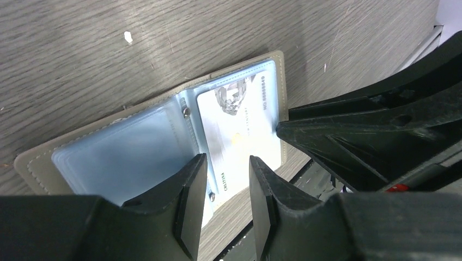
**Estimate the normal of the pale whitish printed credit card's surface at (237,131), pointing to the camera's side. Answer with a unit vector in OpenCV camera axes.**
(0.56, 0.33, -0.76)

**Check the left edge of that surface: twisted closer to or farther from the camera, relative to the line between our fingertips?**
Closer to the camera.

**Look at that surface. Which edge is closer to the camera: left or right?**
The left edge.

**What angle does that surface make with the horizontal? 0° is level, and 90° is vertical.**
6 degrees.

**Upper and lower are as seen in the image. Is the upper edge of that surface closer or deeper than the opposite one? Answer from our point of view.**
Closer.

